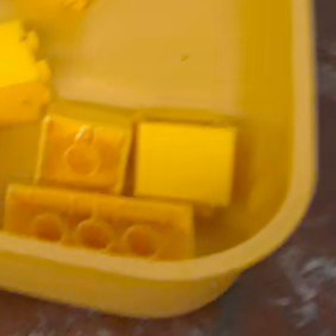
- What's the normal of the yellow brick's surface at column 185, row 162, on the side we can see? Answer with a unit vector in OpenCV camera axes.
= [0.07, 0.16, -0.99]
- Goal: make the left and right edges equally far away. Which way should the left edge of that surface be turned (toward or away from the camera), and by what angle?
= Turn it 5° away from the camera
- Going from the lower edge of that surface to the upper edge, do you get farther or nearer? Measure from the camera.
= Nearer
